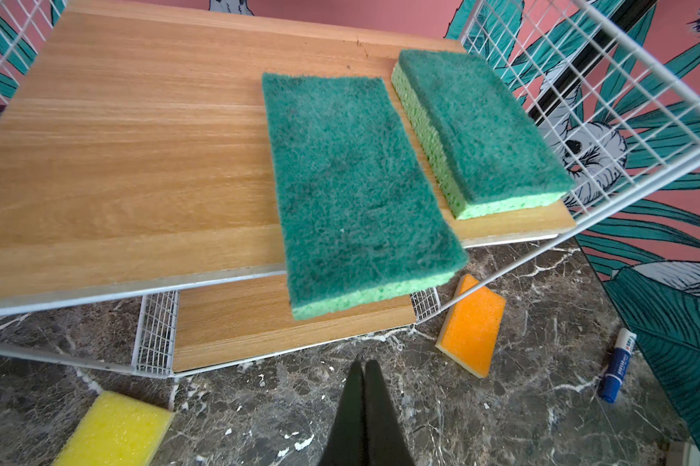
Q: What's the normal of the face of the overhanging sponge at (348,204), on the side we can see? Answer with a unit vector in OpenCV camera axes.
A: [0.12, -0.49, -0.86]
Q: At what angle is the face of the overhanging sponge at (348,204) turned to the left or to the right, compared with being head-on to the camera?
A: right by 8 degrees
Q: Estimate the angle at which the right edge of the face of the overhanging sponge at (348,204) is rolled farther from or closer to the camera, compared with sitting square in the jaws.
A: farther by 9 degrees
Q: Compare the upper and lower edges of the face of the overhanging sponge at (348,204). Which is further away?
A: upper
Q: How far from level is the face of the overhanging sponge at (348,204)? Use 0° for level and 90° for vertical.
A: 2 degrees
